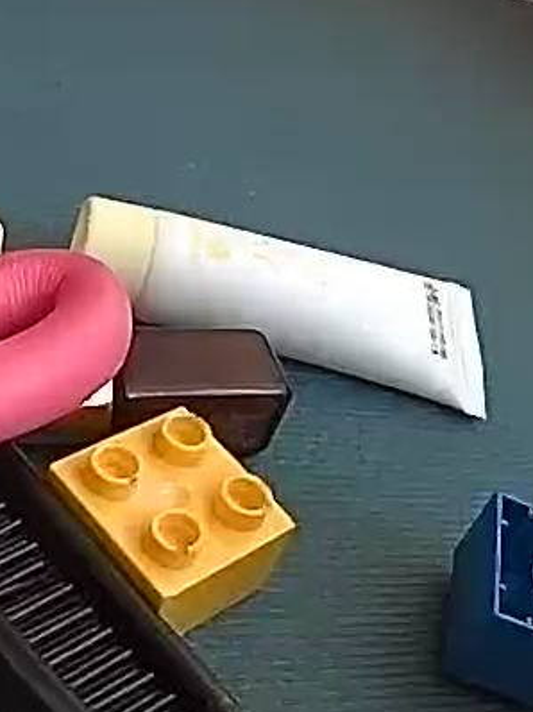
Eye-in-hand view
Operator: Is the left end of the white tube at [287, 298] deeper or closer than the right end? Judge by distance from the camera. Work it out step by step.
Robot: Ends: left [72, 236]; right [500, 368]
Axis, right to left (right, down, forward): x=-0.90, y=-0.25, z=-0.35
Result: closer
